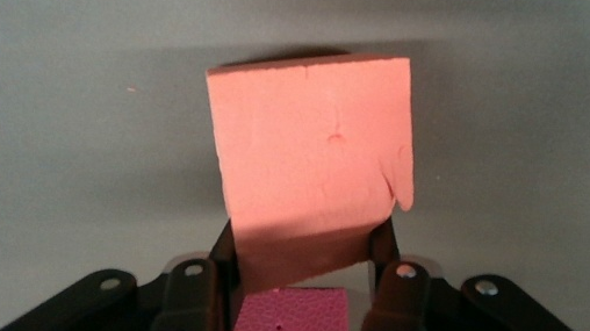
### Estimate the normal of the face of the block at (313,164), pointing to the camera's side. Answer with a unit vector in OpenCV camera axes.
[0.15, 0.34, -0.93]

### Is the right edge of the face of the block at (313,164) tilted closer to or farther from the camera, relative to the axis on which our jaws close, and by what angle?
14° farther from the camera

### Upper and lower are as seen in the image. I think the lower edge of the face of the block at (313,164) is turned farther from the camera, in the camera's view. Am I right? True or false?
true

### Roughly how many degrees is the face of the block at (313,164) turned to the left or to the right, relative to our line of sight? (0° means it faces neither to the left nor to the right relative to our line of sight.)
12° to the right

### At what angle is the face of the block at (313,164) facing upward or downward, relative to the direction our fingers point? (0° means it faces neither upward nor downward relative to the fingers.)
5° downward

